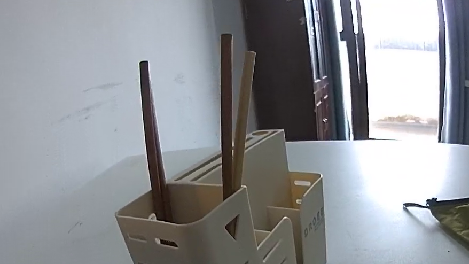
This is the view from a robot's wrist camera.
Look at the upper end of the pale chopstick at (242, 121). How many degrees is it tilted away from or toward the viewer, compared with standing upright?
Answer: 17 deg away
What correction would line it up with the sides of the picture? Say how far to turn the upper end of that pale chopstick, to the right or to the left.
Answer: turn it 6 deg left
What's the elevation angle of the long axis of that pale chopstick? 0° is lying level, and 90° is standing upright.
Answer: 68 deg
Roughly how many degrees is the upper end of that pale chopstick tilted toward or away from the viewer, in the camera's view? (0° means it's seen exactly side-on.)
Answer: 7 deg away
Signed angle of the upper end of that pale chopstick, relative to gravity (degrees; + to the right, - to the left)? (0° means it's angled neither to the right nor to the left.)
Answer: 15
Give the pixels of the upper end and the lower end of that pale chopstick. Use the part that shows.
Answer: (250, 51) and (235, 192)
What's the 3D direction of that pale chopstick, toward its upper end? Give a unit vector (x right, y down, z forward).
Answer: x=0.09, y=-0.99, z=0.08
